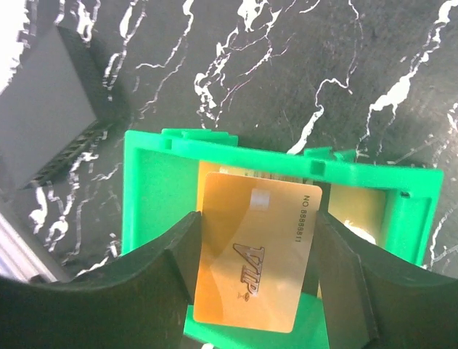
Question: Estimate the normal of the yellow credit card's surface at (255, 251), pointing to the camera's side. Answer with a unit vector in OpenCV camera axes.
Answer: [-0.13, 0.30, -0.95]

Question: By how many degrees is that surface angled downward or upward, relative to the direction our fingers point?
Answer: 32 degrees up

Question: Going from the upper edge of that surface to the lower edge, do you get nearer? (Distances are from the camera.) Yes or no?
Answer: No

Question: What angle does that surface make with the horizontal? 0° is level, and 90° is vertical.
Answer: 26 degrees

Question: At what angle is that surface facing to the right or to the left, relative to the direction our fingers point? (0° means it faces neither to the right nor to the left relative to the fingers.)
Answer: 2 degrees left

